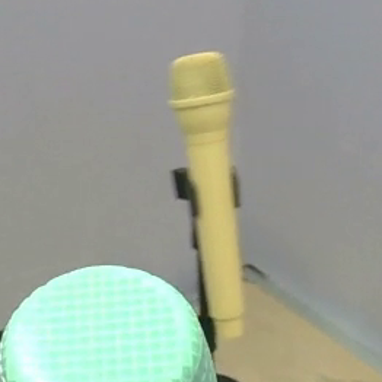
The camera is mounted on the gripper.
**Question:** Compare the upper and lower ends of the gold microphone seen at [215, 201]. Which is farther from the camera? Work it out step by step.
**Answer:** Ends: upper [198, 53]; lower [230, 337]
Axis, lower to upper (right, down, forward): x=-0.14, y=-0.96, z=-0.24
Result: the lower end

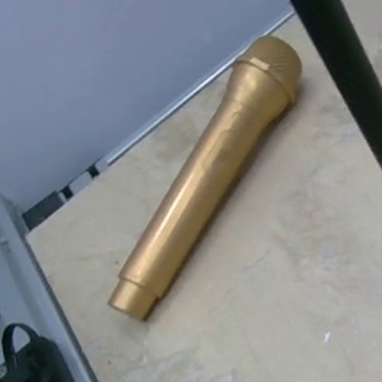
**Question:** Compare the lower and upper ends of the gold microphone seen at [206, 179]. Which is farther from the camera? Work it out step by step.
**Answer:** Ends: upper [288, 44]; lower [125, 313]
Axis, lower to upper (right, down, forward): x=0.51, y=-0.83, z=0.22
Result: the upper end

